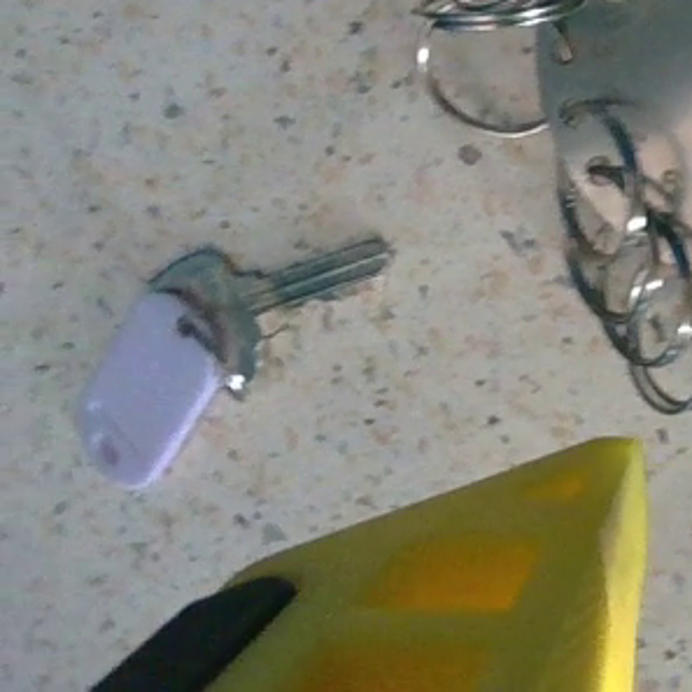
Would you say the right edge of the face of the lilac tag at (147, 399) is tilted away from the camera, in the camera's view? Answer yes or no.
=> No
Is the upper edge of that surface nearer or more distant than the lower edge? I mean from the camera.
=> Nearer
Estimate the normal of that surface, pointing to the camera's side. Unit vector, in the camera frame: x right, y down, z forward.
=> [-0.65, 0.41, -0.64]
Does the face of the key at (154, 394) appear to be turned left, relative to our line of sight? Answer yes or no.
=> Yes
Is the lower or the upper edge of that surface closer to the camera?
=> The upper edge
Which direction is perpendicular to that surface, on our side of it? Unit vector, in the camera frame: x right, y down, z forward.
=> [-0.65, 0.41, -0.64]
